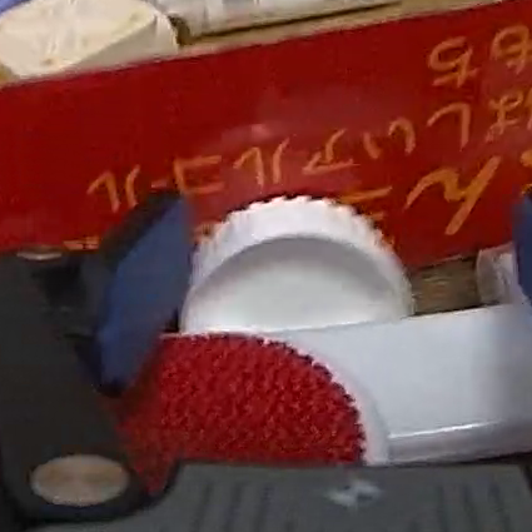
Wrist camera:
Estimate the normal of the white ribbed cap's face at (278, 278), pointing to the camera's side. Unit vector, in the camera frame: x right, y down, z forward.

(-0.02, 0.17, -0.98)

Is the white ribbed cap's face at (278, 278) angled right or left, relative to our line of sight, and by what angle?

0 deg.

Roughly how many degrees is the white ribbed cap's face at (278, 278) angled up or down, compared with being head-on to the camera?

Down by 11 deg.

